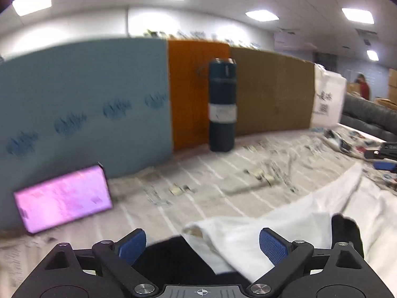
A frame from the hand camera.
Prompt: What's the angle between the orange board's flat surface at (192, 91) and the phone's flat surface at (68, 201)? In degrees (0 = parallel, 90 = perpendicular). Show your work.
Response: Normal (right, down, forward): x=0.50, y=0.27, z=-0.82
Other normal: x=0.53, y=-0.10, z=-0.84
Result: 21 degrees

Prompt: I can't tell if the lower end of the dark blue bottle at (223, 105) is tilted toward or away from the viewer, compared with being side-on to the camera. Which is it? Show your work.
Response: Ends: lower (222, 151); upper (222, 58)
Axis, upper to lower (right, down, forward): x=0.04, y=0.93, z=0.36
Result: away

